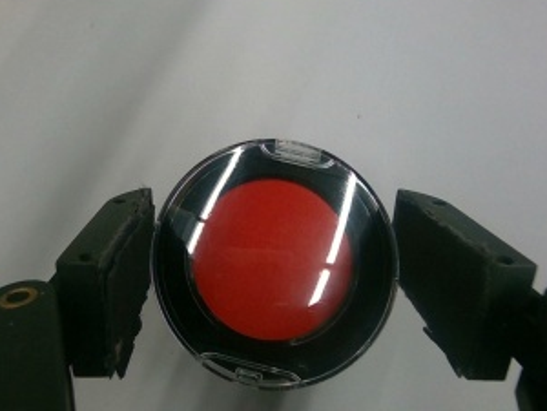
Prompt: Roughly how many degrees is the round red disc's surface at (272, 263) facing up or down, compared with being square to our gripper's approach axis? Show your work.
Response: Normal (right, down, forward): (0.09, -0.22, -0.97)
Fingers: (-0.08, -0.33, 0.94)
Result: 32 degrees up

